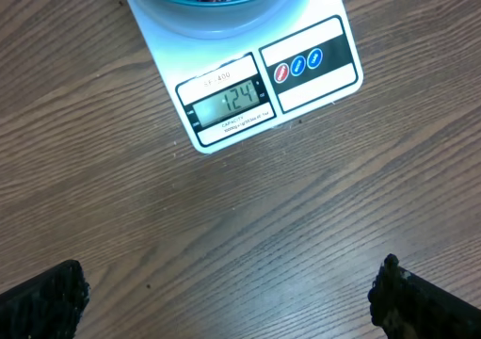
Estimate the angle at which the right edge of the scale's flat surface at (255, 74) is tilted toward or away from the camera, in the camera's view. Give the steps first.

Normal (right, down, forward): [0.06, 0.27, -0.96]
Result: Away from the camera by 6 degrees

